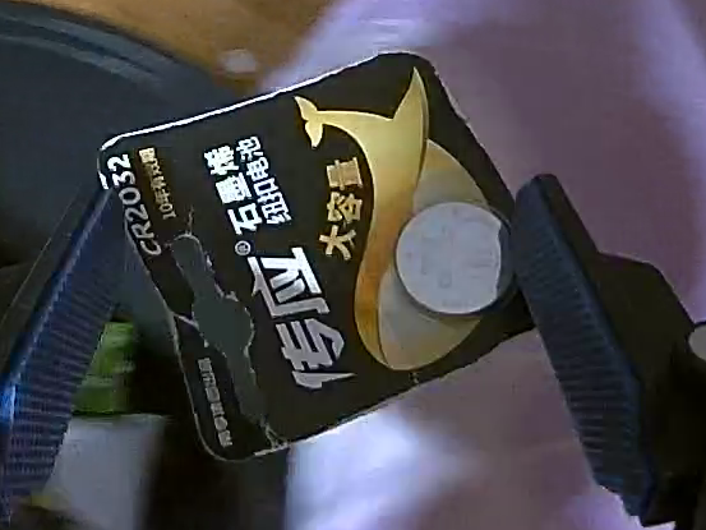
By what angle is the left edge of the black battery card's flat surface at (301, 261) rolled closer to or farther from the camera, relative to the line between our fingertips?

farther by 2 deg

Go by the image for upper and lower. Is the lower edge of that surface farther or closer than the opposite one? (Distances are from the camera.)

closer

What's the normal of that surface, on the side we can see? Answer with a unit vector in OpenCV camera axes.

x=0.03, y=-0.25, z=-0.97

